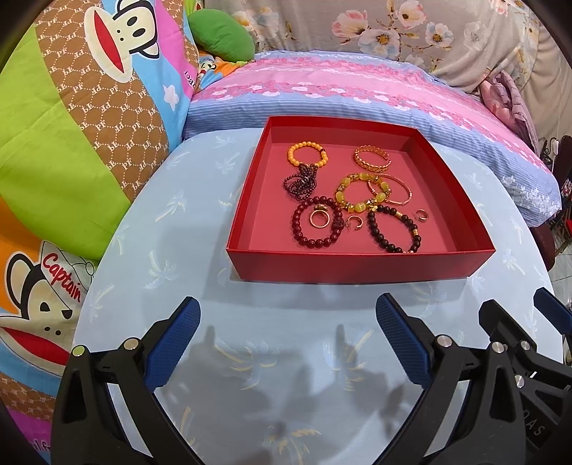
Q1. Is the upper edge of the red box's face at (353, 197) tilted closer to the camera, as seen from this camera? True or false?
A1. false

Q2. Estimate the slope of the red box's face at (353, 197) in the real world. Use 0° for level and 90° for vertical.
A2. 0 deg

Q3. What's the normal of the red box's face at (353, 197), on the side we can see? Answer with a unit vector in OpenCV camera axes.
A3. x=-0.04, y=-0.61, z=-0.79

